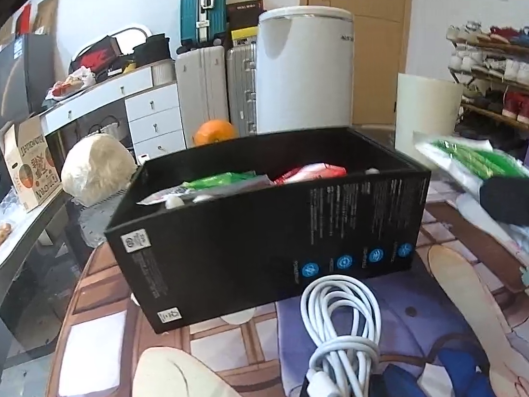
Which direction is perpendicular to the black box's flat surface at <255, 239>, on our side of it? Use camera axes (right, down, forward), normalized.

x=0.18, y=0.40, z=-0.90

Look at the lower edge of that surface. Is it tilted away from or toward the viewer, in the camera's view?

Away from the viewer

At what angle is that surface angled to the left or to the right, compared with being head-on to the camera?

To the right by 11°

